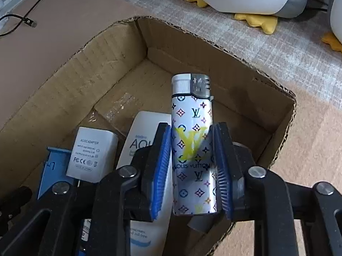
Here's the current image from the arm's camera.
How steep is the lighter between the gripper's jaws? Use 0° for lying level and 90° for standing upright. 14 degrees
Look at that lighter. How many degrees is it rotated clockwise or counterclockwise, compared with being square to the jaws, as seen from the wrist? 3 degrees counterclockwise
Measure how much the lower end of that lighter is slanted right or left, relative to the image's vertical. 3 degrees right
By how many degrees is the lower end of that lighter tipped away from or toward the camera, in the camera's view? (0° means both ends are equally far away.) 5 degrees toward the camera
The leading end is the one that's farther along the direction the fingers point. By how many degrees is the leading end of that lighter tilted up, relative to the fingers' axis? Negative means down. 52
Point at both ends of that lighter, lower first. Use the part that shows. [196, 215] and [190, 73]
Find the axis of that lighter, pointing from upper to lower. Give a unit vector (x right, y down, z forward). [0.02, 0.99, -0.16]
